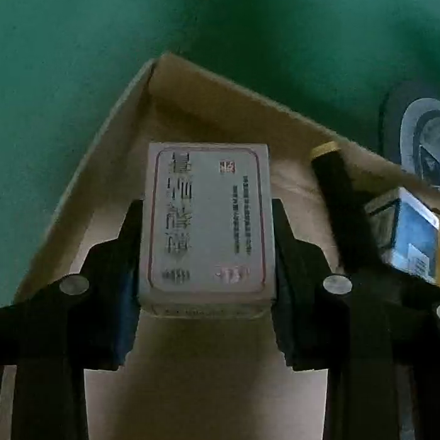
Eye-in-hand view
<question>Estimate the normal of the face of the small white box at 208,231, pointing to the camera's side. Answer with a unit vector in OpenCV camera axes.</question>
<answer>(0.09, -0.37, -0.92)</answer>
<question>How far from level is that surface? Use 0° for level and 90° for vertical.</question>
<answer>20 deg</answer>
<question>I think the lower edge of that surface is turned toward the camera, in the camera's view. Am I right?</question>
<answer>yes</answer>
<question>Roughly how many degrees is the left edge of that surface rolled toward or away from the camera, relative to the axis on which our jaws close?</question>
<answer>toward by 2 deg</answer>
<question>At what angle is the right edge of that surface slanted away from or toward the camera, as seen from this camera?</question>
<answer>away by 4 deg</answer>
